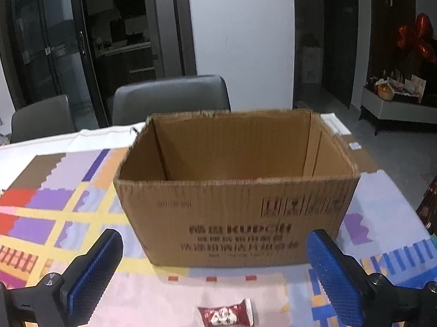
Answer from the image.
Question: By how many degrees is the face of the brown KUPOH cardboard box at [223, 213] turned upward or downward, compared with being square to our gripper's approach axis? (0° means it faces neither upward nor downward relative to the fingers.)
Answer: 22° downward.

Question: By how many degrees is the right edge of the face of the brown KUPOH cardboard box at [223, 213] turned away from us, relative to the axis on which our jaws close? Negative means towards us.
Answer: -4

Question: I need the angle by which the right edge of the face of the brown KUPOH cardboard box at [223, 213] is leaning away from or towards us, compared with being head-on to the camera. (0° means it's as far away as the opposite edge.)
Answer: 2° towards us.

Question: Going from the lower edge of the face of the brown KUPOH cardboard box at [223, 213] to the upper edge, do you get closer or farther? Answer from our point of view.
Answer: Closer.

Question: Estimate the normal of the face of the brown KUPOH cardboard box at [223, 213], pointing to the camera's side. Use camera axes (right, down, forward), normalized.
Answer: [-0.04, 0.59, -0.80]

